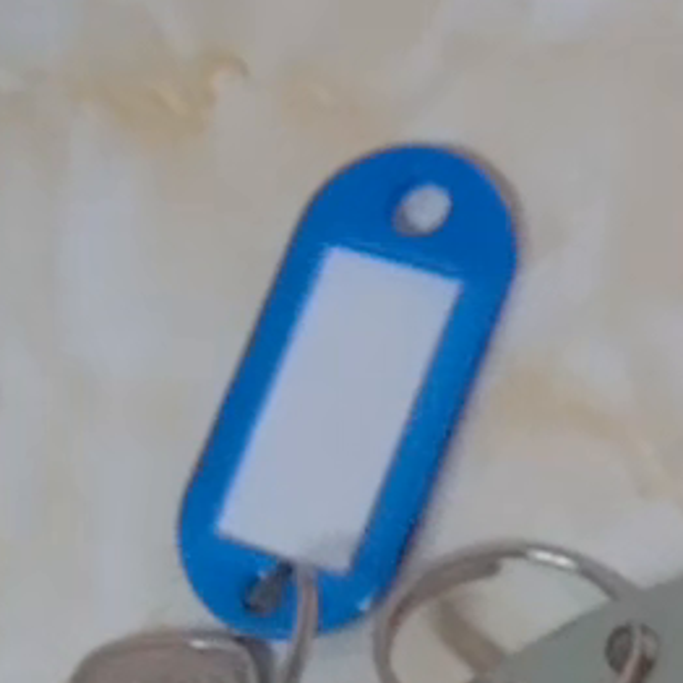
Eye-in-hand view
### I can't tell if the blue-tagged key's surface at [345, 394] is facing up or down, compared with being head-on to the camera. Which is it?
Up.

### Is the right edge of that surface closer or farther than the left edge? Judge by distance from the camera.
Closer.

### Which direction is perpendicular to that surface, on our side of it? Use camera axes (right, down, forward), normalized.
(-0.29, -0.50, -0.81)

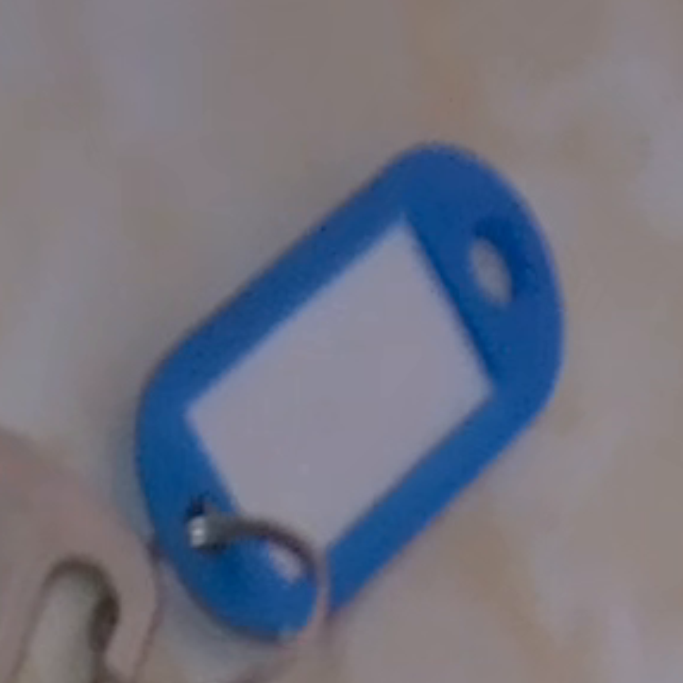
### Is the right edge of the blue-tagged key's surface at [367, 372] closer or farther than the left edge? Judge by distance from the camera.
Farther.

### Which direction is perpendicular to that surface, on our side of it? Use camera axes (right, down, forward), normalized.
(0.57, -0.46, -0.68)

